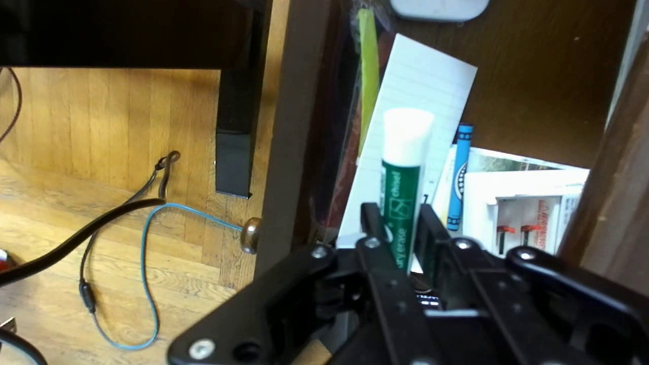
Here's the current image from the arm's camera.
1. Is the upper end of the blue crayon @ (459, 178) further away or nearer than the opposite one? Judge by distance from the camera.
nearer
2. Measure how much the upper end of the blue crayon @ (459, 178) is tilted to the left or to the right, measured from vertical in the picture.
right by 7 degrees
